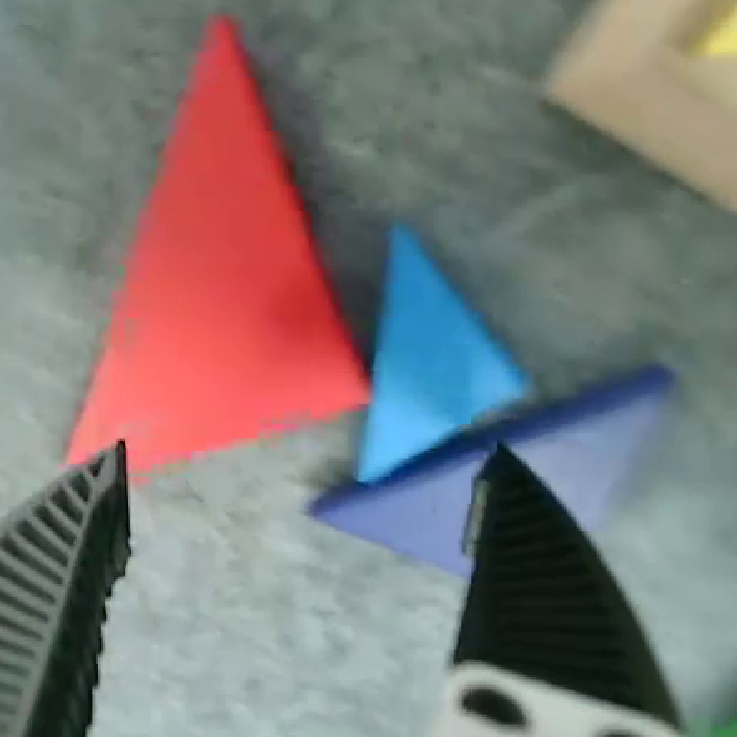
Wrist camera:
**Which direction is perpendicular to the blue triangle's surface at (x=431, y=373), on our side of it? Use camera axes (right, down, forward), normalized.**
(-0.13, 0.28, -0.95)

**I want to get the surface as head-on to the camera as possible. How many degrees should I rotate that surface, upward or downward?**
turn it up by 17 degrees

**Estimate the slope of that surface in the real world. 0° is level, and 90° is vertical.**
5 degrees

